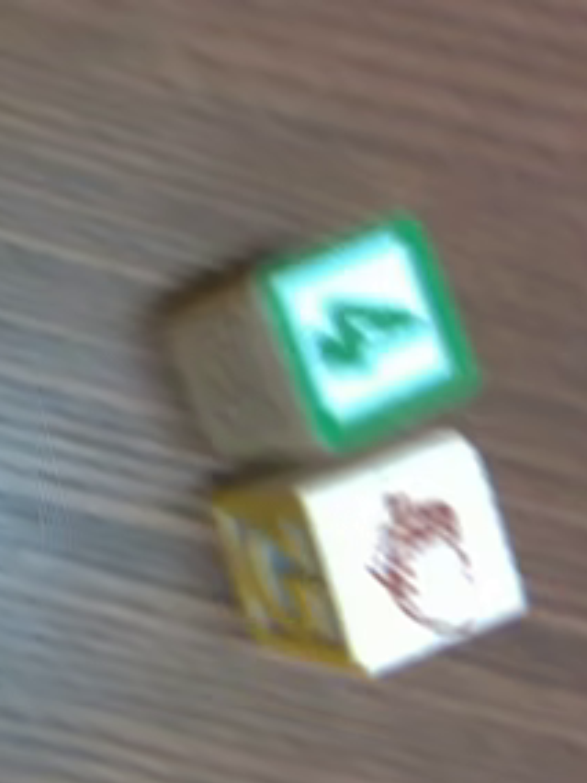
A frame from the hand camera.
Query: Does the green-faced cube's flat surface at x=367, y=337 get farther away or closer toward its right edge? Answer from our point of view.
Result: farther away
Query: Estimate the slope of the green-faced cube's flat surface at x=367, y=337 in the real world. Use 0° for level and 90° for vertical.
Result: 2°
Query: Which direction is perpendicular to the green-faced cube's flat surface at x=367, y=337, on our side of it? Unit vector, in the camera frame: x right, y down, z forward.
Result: (0.53, -0.13, -0.84)
